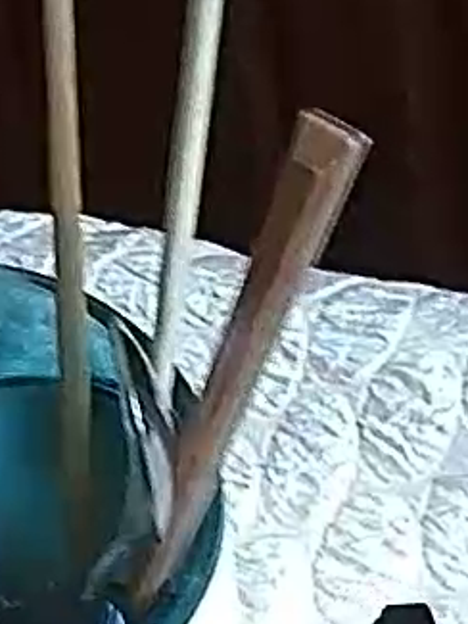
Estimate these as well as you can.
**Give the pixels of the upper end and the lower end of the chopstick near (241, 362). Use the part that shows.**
(337, 118) and (143, 605)

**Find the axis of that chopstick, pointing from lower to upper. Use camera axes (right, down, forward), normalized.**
[0.31, -0.81, -0.50]

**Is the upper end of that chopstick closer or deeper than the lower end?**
Closer.

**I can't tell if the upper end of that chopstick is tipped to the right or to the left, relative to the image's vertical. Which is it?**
Right.

